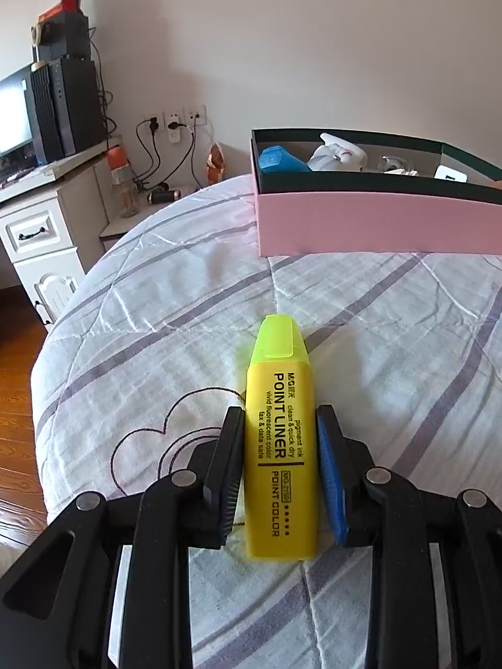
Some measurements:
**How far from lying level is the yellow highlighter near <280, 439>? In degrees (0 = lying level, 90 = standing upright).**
9 degrees

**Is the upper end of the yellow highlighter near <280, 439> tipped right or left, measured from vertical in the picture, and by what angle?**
left by 2 degrees

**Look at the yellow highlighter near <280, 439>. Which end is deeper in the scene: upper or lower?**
the upper end

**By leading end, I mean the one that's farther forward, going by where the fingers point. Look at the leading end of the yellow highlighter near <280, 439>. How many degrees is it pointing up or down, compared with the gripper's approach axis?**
up by 37 degrees

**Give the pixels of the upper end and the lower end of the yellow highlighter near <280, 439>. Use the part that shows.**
<276, 314> and <285, 562>

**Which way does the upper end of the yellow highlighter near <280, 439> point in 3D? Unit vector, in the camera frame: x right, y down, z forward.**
(0.02, -0.79, 0.61)

